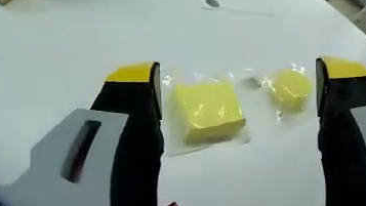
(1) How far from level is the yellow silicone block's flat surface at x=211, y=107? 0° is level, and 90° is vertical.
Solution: 1 degree
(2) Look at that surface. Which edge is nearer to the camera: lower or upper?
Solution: lower
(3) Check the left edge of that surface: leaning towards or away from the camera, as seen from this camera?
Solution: towards
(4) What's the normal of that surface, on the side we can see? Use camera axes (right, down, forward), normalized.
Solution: [0.24, -0.51, -0.83]
